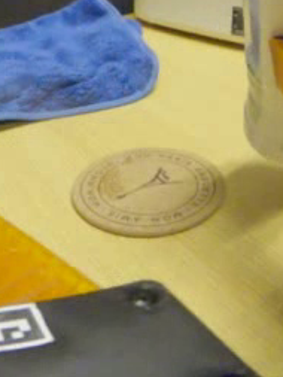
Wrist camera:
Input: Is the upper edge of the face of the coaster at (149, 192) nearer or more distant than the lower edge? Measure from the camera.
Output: more distant
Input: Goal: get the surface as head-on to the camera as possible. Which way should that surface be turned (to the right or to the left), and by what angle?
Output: turn it 6° to the left
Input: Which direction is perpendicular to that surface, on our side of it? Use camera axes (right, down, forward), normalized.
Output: (0.05, -0.79, -0.61)
